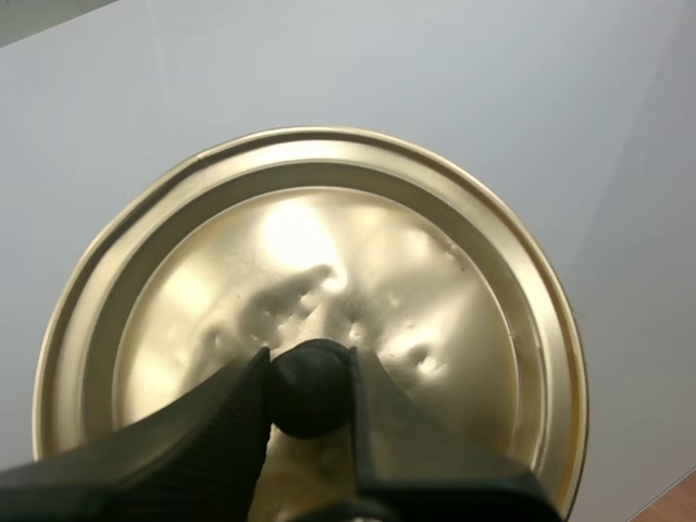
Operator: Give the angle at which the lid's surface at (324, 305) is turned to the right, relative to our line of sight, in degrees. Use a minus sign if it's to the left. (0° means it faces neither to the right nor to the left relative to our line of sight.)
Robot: -5
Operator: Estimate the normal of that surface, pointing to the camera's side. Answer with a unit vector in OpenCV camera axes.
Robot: (-0.04, -0.16, -0.99)
